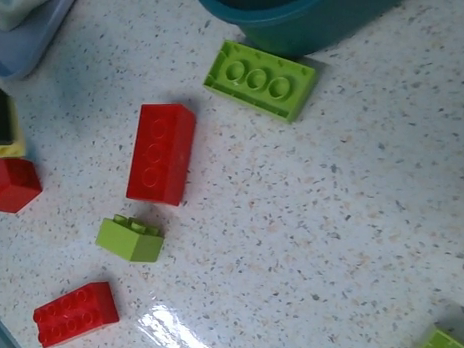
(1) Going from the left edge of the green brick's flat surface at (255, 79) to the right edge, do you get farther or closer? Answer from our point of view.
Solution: closer
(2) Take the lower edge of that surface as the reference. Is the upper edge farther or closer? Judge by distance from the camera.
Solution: farther
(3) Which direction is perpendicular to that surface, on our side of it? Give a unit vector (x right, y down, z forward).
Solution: (-0.40, -0.18, -0.90)
